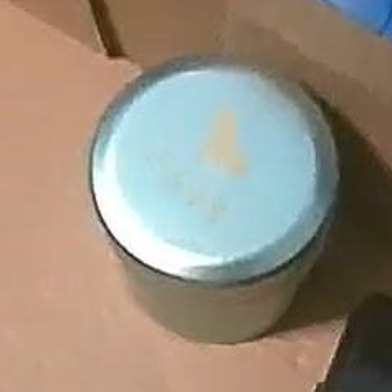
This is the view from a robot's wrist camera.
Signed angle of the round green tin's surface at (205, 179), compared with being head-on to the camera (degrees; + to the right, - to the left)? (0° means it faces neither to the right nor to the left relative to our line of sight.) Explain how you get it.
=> Normal (right, down, forward): [-0.04, -0.27, -0.96]
Result: -2
